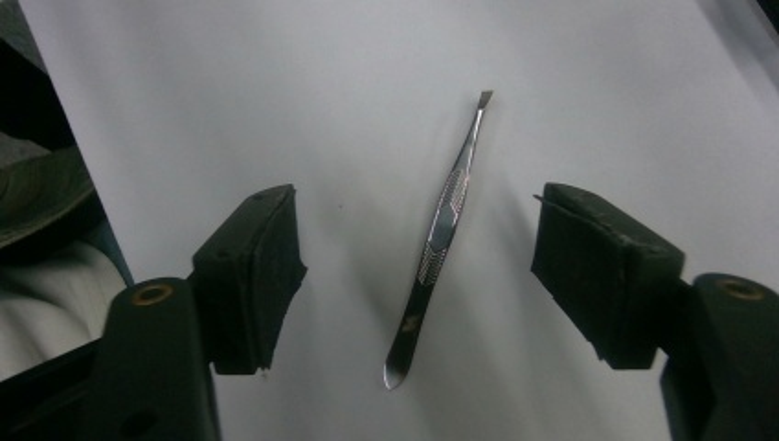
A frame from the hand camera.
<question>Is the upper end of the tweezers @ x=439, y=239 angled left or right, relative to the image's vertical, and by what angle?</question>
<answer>18 degrees right</answer>
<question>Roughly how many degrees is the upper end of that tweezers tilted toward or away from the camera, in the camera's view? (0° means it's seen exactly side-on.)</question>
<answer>6 degrees away</answer>
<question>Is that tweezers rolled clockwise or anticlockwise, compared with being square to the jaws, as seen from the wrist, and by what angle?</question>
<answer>20 degrees clockwise</answer>
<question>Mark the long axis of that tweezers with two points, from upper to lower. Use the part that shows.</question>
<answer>x=488, y=90 and x=389, y=389</answer>
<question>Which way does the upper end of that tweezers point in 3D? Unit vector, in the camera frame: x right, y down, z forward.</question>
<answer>[0.32, -0.94, 0.09]</answer>
